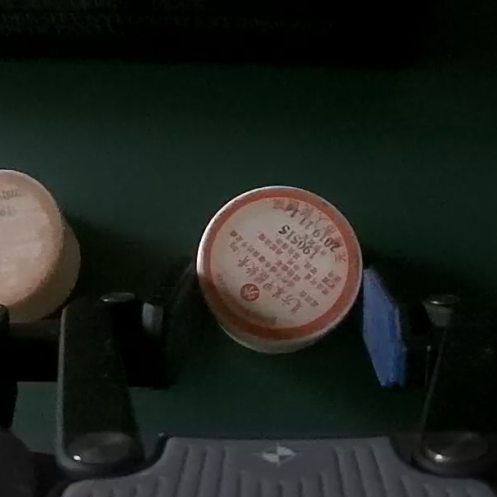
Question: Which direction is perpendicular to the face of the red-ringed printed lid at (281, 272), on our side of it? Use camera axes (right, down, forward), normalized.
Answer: [-0.06, -0.21, -0.98]

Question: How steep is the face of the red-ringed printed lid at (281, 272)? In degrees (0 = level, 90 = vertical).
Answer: 6°

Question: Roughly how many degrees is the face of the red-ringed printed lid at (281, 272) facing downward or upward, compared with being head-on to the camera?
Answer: 10° up

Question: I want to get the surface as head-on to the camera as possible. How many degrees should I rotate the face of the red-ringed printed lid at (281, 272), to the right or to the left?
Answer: 0°

